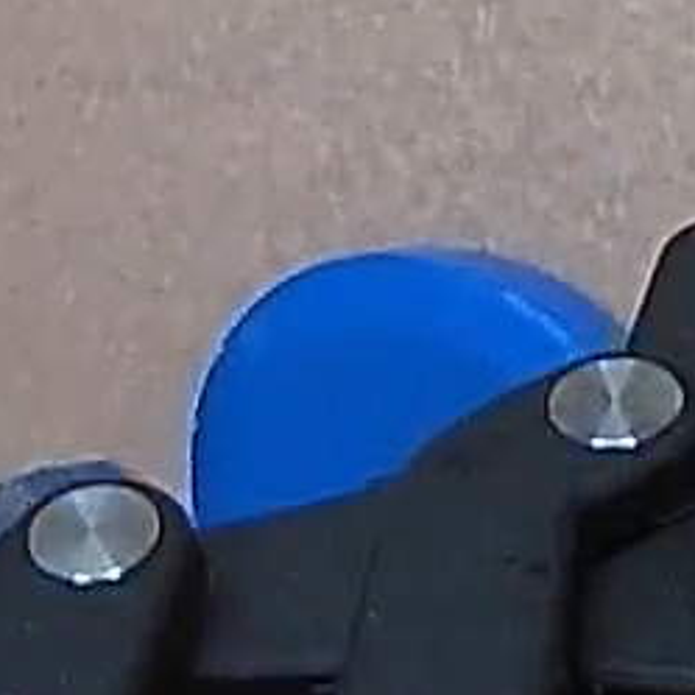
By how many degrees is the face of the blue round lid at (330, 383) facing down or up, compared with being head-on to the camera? 4 deg down
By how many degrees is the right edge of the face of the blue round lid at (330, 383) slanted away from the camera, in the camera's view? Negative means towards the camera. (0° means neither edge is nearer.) -34
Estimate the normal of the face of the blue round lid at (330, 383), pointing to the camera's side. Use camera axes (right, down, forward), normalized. (-0.55, 0.05, -0.84)
